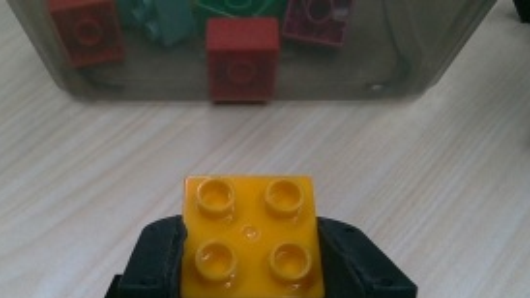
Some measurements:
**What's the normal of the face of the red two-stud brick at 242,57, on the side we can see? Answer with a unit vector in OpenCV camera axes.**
[0.03, 0.81, -0.59]

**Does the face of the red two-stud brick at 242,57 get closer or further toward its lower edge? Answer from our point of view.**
further

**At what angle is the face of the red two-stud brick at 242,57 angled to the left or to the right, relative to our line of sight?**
0 deg

